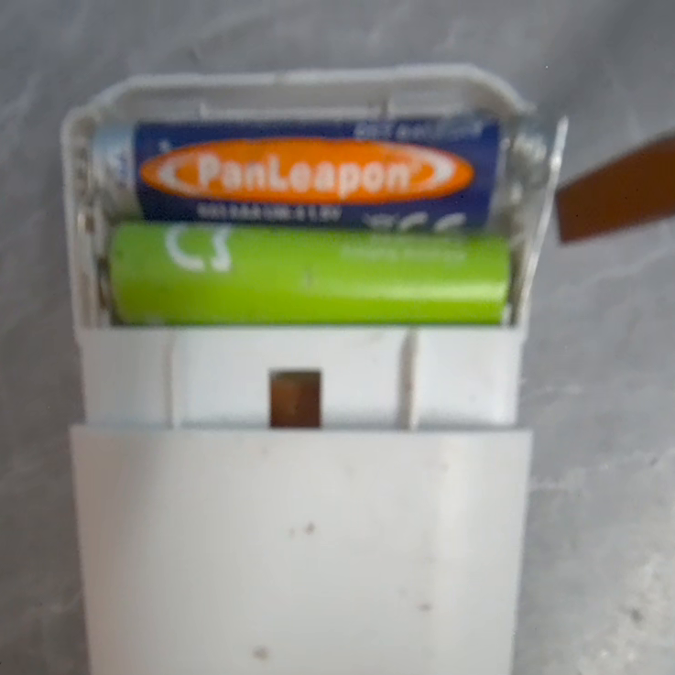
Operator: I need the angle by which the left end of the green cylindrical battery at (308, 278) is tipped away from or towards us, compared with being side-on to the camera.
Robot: Away from us by 2°
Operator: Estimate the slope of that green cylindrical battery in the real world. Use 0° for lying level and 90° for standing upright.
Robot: 6°
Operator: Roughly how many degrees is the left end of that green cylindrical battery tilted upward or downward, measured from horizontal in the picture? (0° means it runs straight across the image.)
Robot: Upward by 1°
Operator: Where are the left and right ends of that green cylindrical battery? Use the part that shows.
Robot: (109, 274) and (508, 283)
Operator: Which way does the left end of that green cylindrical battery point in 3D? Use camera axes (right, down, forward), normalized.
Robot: x=-1.00, y=-0.03, z=-0.01
